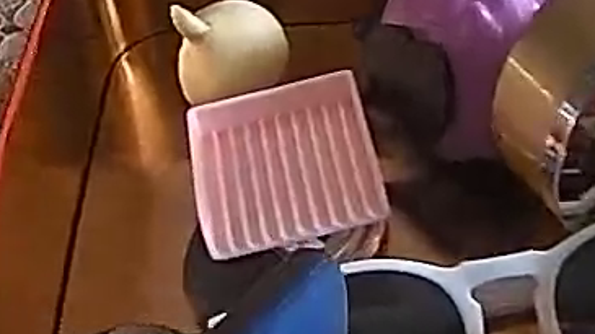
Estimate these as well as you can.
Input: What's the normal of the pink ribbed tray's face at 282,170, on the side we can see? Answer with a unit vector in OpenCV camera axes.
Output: x=-0.18, y=-0.59, z=-0.79
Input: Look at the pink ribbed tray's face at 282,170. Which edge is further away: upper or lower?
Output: upper
